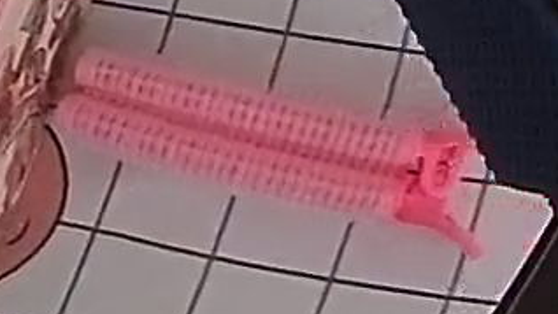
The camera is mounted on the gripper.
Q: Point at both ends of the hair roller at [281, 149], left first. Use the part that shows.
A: [63, 86] and [503, 193]
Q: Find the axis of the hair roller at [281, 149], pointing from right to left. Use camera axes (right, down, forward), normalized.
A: [-0.95, -0.30, 0.05]
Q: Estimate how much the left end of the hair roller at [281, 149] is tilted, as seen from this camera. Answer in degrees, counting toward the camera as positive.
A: -3
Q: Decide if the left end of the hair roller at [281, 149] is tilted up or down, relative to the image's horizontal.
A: up
